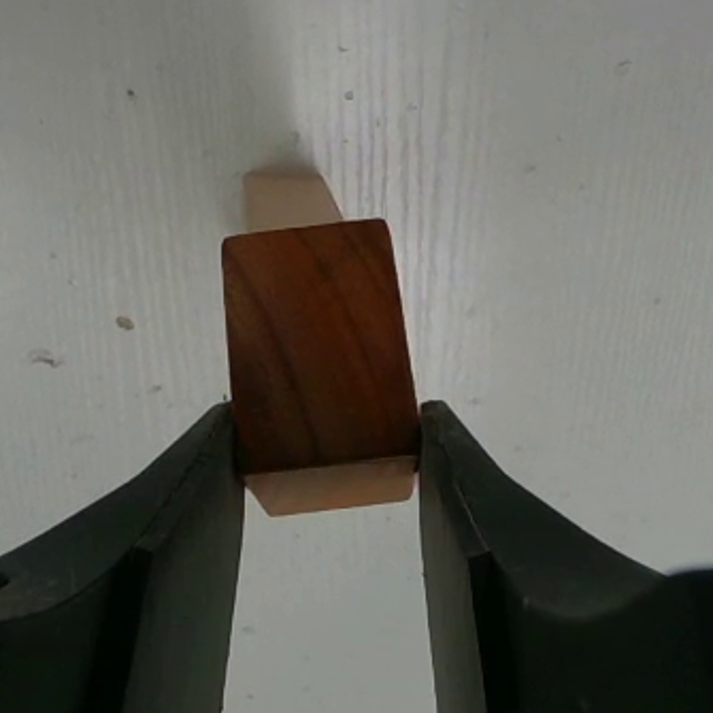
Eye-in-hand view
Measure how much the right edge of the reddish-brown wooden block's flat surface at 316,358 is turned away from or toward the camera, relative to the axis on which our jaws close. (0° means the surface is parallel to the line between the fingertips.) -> Away by 3°
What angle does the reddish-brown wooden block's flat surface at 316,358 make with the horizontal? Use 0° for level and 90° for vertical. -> 38°
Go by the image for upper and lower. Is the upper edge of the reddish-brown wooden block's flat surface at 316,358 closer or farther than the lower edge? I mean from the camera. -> Farther
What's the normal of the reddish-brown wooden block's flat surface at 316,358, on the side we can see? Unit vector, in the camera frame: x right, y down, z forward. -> [0.03, -0.22, -0.97]
